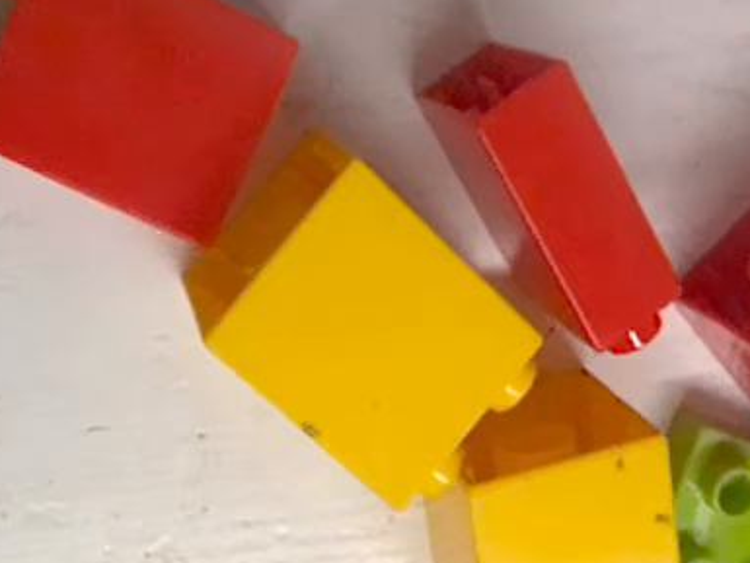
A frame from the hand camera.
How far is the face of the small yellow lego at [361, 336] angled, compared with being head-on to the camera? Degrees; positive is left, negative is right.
-15
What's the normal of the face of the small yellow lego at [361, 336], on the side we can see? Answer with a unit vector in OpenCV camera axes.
(0.27, 0.22, -0.94)
